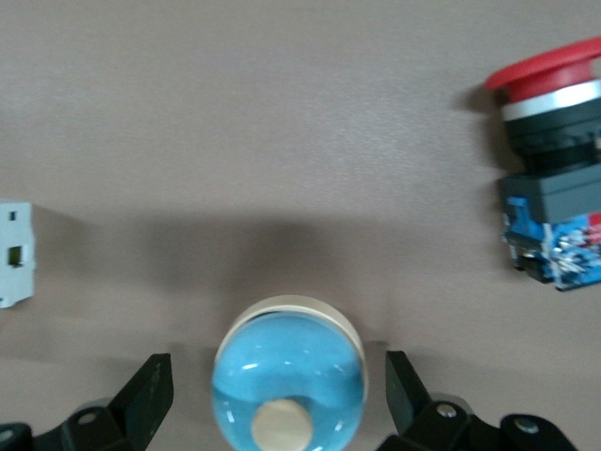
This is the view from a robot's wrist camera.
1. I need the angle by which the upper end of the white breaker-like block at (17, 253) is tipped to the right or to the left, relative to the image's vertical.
right by 1°
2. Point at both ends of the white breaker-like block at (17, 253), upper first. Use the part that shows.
(17, 200) and (16, 306)
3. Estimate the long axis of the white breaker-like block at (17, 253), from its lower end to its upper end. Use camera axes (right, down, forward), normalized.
x=0.06, y=-1.00, z=-0.05
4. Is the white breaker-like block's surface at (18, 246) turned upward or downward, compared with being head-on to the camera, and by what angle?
down by 5°
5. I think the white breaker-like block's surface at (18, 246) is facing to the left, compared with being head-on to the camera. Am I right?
nope
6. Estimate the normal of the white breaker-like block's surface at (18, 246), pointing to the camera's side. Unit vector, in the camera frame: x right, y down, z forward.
x=0.98, y=0.04, z=-0.17
